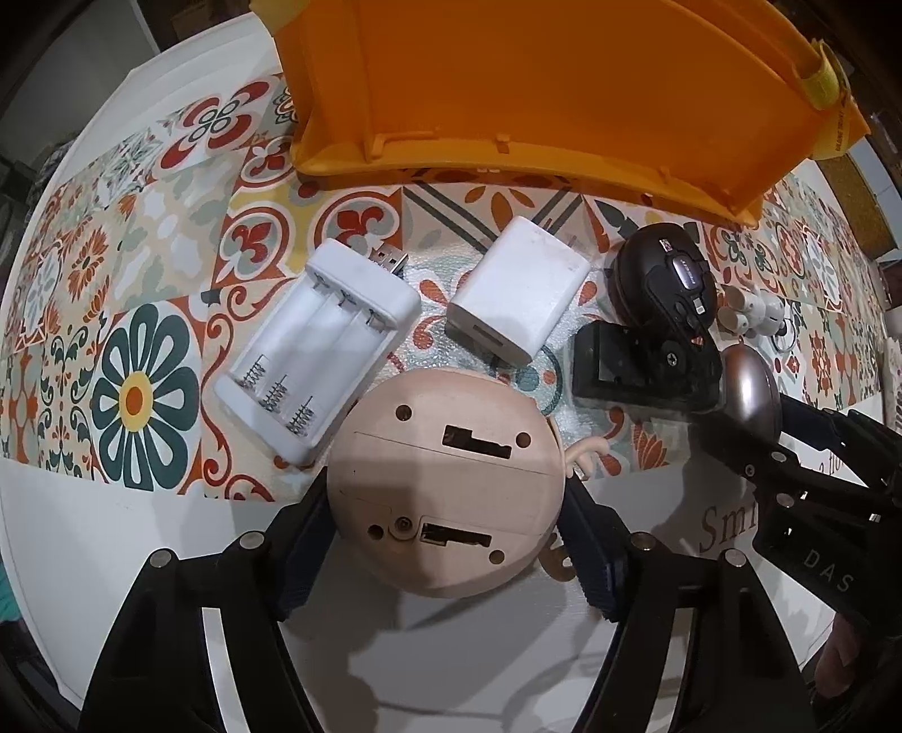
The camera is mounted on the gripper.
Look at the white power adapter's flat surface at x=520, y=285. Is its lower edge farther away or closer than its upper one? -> Closer.
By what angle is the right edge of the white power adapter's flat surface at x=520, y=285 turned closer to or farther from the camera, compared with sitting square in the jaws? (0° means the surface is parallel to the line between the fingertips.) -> 2 deg farther from the camera.
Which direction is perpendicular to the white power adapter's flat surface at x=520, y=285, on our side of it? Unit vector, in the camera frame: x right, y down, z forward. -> (0.07, -0.17, -0.98)
